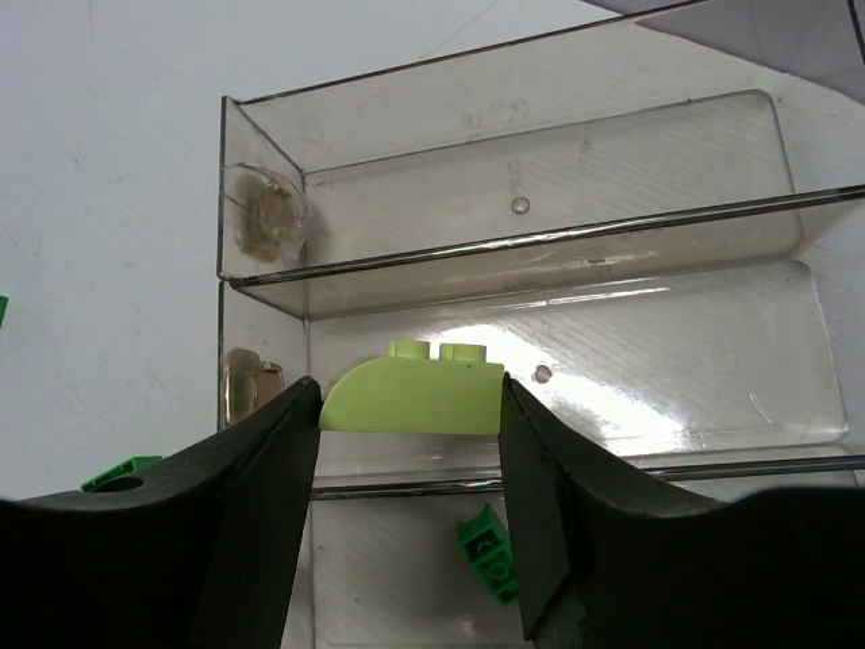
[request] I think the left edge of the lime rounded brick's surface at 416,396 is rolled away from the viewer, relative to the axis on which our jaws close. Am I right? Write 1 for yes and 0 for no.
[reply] 0
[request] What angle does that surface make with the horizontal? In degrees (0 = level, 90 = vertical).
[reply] 26°.
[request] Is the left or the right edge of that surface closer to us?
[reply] Left.
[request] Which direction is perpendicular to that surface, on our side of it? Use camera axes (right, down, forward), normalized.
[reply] x=0.19, y=-0.06, z=-0.98
